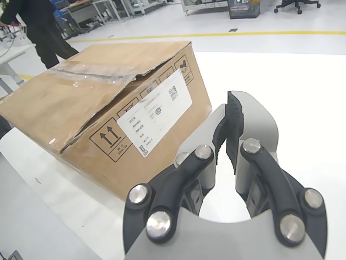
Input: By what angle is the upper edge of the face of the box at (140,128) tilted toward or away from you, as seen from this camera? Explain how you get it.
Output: Normal (right, down, forward): x=0.73, y=0.21, z=-0.65
Result: Toward by 16°
